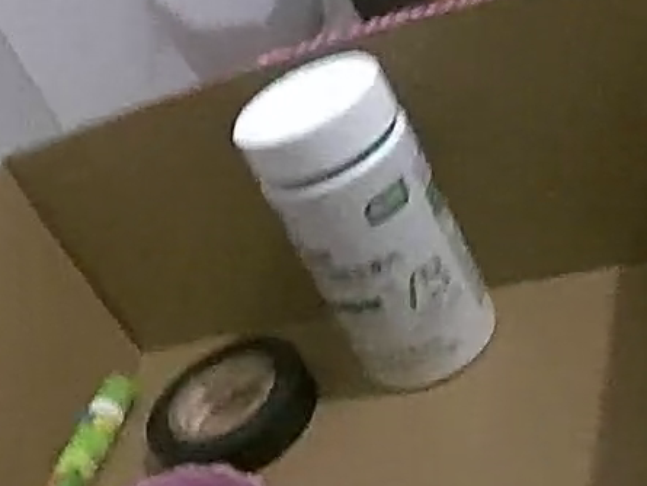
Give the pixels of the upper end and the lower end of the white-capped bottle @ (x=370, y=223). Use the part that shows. (x=301, y=66) and (x=436, y=381)
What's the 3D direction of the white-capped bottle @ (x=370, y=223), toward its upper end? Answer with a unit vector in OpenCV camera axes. [-0.38, -0.83, -0.42]
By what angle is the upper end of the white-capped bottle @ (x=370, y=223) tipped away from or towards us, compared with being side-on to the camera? 26° towards.
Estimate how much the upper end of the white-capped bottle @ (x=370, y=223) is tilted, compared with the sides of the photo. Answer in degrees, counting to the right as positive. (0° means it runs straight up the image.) -23
